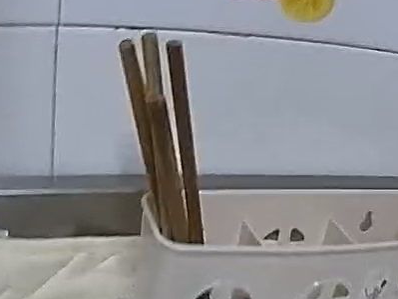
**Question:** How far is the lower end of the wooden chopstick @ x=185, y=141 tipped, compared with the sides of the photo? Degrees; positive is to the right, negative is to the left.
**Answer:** 6

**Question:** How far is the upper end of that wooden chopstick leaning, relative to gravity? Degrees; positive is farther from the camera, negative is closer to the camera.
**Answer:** -11

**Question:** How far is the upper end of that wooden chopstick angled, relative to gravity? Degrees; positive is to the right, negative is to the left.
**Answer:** -12

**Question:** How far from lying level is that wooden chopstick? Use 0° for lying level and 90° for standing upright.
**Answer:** 74°

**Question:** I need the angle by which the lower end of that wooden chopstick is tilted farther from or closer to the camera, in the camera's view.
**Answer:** farther from the camera by 32°

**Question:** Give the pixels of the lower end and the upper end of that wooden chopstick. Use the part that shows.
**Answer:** x=196, y=244 and x=173, y=40

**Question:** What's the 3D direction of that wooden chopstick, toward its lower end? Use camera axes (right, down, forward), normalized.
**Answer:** (0.08, 0.85, 0.52)

